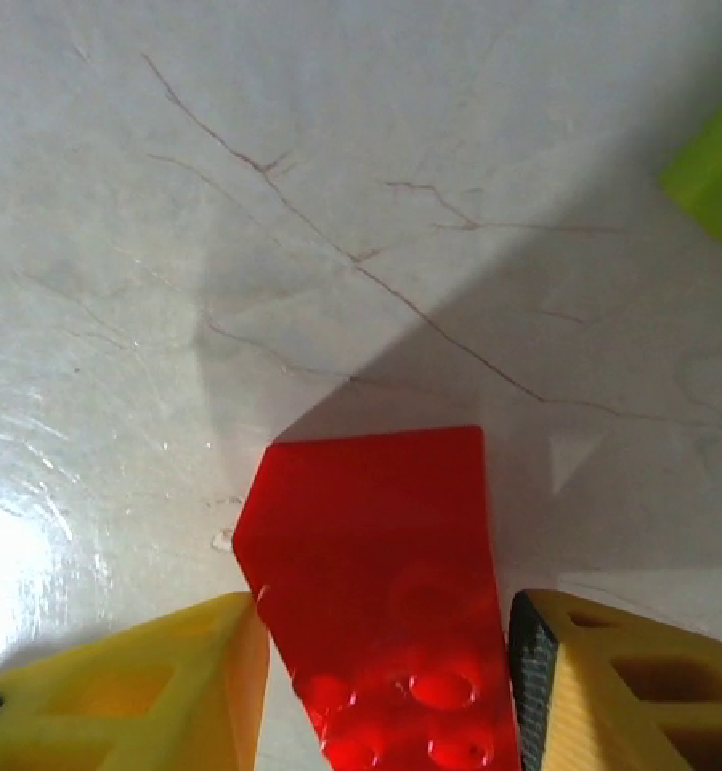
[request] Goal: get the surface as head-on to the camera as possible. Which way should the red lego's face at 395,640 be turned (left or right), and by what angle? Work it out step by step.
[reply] Normal (right, down, forward): (-0.14, 0.48, -0.86)
Result: turn it right by 9°
